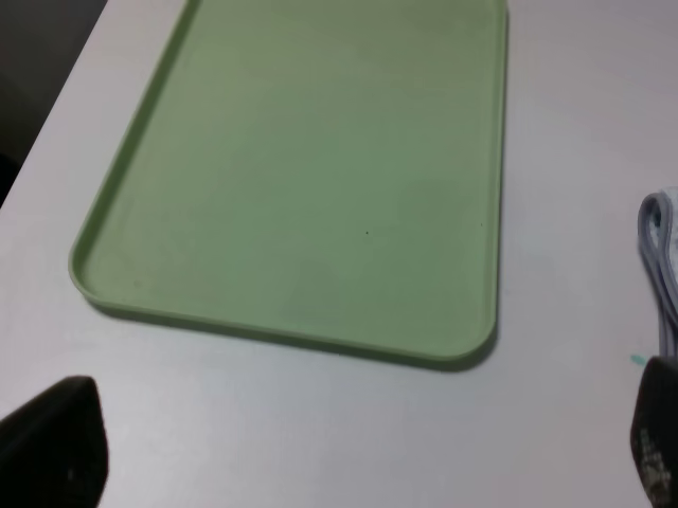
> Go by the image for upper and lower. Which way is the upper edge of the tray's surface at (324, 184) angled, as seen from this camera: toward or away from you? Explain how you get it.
Normal (right, down, forward): x=0.04, y=-0.54, z=-0.84
Result: Away.
